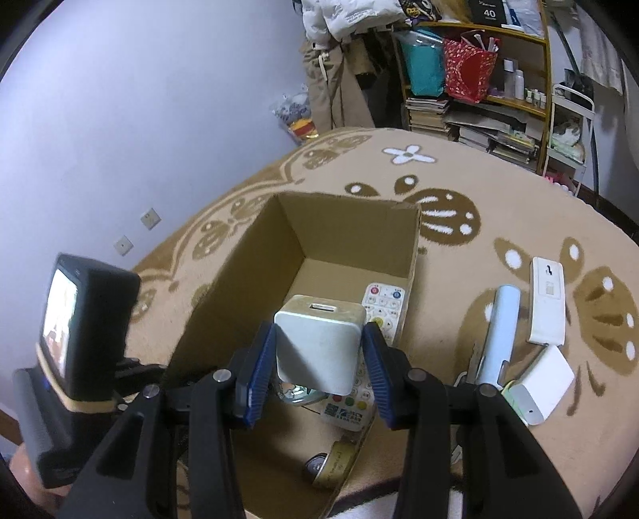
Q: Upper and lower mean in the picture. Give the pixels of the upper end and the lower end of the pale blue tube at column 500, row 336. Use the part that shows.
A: column 509, row 285 and column 485, row 385
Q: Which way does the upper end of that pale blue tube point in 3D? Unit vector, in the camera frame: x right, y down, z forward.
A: (0.51, -0.76, 0.40)
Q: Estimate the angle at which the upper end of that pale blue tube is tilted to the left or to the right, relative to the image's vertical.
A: 14° right.
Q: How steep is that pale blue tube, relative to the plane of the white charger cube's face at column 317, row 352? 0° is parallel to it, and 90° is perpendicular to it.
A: 42°.
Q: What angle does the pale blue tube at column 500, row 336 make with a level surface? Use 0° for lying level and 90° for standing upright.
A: 2°.
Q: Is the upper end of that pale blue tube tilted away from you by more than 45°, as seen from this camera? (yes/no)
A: No.
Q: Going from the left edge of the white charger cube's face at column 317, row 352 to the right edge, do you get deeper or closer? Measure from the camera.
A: Closer.
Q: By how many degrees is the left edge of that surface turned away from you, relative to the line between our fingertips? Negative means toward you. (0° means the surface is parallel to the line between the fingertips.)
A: 12
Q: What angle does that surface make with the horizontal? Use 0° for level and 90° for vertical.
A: 52°.
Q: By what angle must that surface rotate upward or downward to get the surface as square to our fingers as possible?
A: Turn it 1° up.
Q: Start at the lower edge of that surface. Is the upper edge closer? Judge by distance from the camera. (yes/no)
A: Yes.
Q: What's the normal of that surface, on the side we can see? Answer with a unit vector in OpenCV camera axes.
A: (-0.20, 0.24, -0.95)
